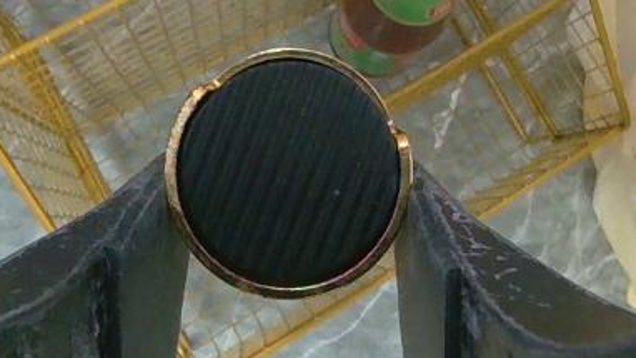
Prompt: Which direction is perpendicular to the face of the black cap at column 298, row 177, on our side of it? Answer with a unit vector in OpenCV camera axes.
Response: x=0.04, y=-0.02, z=-1.00

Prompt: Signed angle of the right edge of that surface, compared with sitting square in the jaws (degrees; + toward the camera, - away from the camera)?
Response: -3

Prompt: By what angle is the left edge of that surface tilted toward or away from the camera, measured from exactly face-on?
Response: toward by 1 degree

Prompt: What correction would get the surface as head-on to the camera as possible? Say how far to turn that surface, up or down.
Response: turn it down by 1 degree

